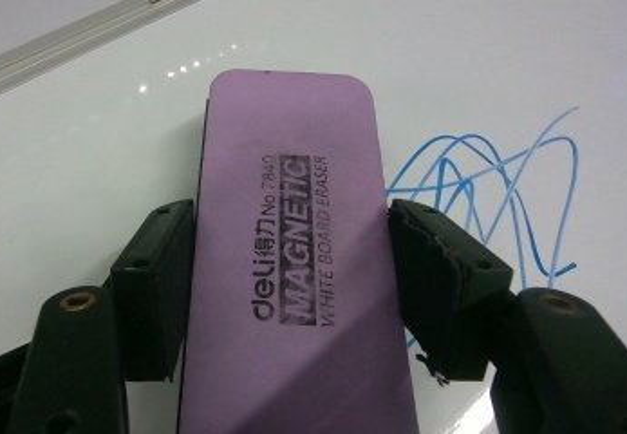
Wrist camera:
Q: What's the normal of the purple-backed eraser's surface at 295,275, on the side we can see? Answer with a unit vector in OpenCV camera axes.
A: (0.19, -0.42, -0.89)
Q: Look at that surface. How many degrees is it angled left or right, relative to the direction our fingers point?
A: right by 4°
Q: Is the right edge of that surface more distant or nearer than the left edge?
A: more distant
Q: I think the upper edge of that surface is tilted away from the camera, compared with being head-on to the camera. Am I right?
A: yes
